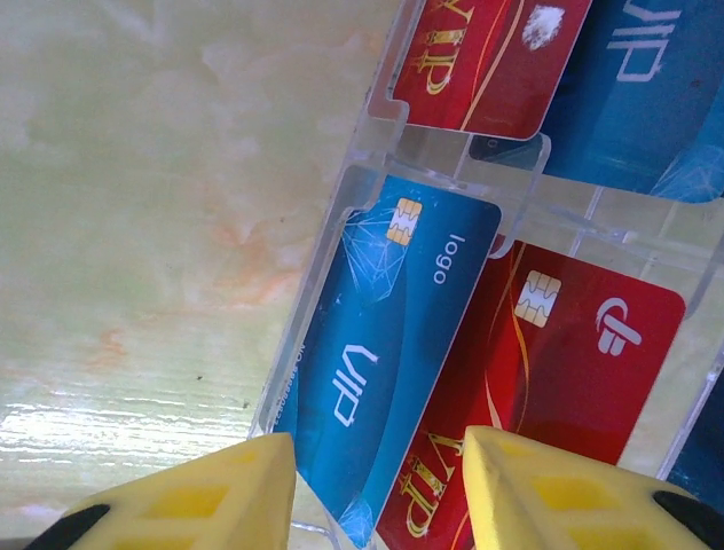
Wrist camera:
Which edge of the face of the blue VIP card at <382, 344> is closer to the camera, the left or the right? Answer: the right edge
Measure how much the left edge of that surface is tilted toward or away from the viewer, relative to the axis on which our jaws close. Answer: 41° away from the viewer
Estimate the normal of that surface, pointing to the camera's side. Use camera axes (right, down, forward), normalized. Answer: x=-0.68, y=-0.14, z=-0.72
